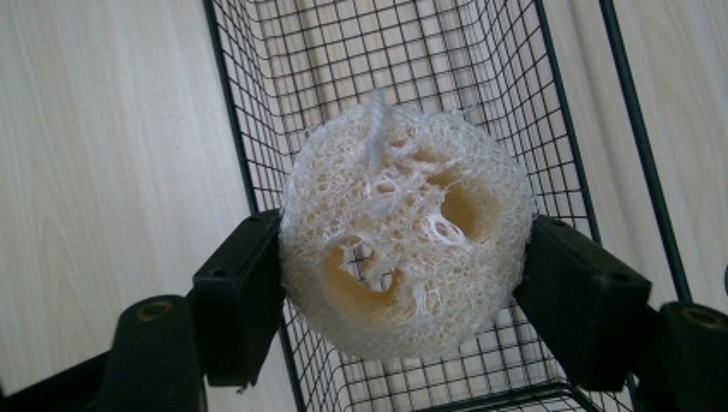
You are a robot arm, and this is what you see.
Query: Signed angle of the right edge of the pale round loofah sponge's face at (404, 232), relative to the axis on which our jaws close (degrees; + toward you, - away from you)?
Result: -1
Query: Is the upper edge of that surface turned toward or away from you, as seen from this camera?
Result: Toward me.
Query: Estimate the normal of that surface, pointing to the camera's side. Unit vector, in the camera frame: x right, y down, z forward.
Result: x=0.02, y=0.12, z=-0.99
